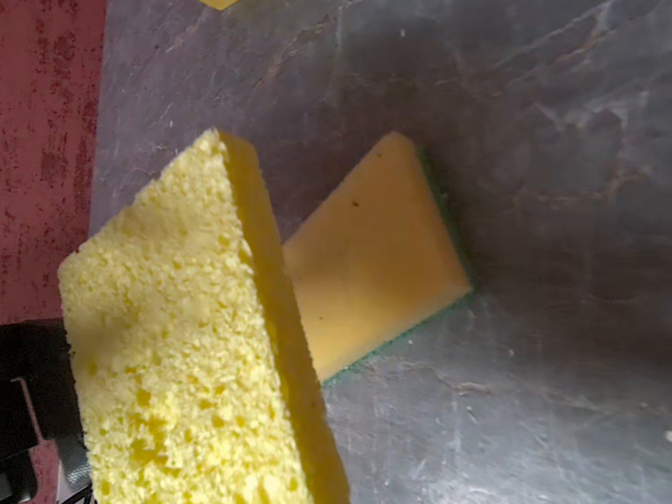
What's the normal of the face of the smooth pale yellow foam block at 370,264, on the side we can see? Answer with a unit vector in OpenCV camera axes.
(-0.72, -0.12, -0.68)
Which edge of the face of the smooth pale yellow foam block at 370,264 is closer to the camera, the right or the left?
the right edge
